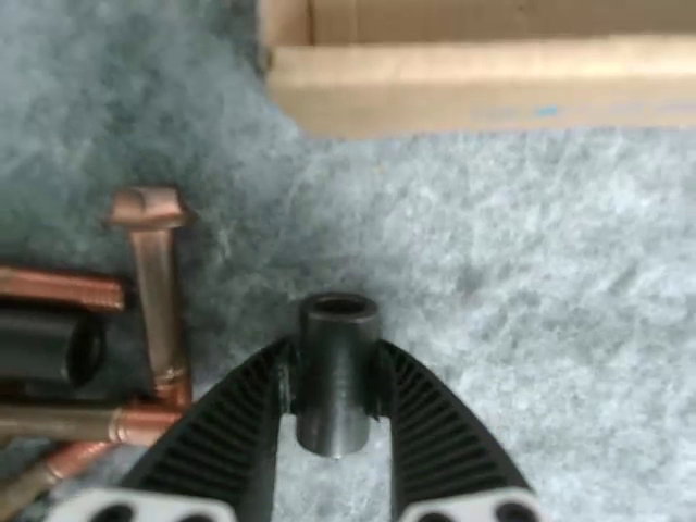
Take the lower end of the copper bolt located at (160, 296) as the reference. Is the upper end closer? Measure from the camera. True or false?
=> True.
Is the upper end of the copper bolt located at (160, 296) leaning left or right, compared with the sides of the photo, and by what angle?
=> Left by 8°.
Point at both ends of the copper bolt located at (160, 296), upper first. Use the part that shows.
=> (145, 186) and (175, 407)
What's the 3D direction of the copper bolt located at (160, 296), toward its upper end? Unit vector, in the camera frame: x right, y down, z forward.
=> (-0.03, -0.97, -0.25)
